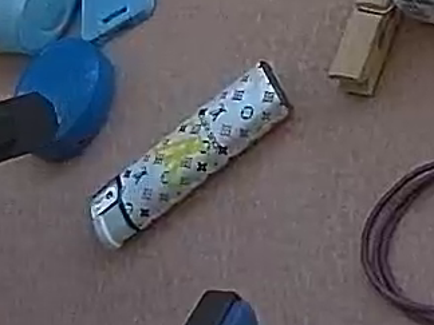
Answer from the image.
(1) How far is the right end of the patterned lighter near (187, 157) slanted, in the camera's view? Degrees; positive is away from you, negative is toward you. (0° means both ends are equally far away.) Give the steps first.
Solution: Ends: right (280, 81); left (95, 234)
Axis, left to right (right, down, forward): x=0.75, y=-0.60, z=-0.27
Result: -17
